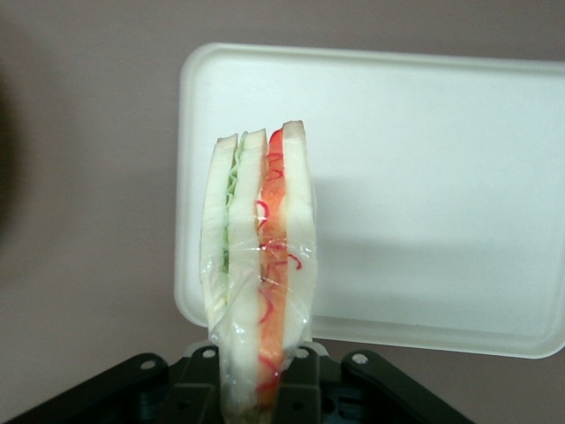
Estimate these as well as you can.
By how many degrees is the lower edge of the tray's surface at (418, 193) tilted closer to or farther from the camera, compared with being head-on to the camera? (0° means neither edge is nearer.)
Farther from the camera by 4°.
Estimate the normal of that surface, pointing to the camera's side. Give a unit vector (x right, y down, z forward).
[-0.07, 0.12, -0.99]
